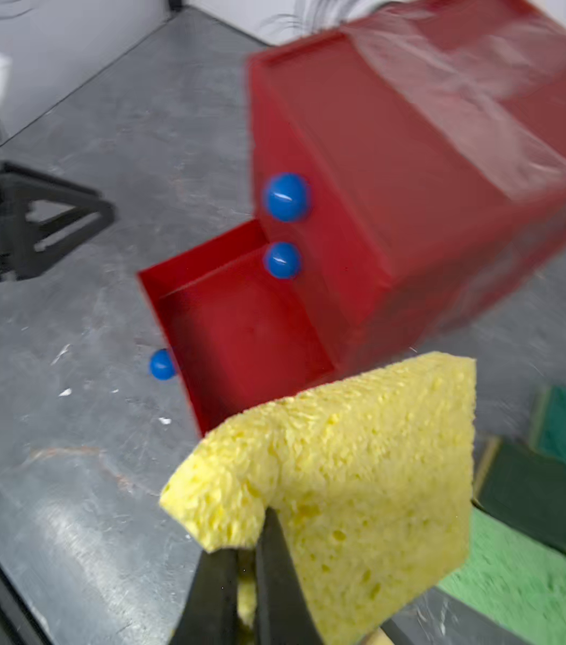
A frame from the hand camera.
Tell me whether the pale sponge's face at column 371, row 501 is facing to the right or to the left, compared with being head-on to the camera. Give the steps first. Normal (right, down, forward): (0.53, 0.04, -0.84)
Result: Right
